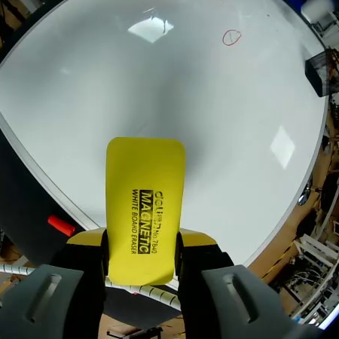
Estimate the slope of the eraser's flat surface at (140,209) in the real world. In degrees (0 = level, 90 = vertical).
7°
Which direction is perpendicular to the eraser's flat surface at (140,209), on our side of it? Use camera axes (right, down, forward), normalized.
x=0.20, y=-0.01, z=-0.98
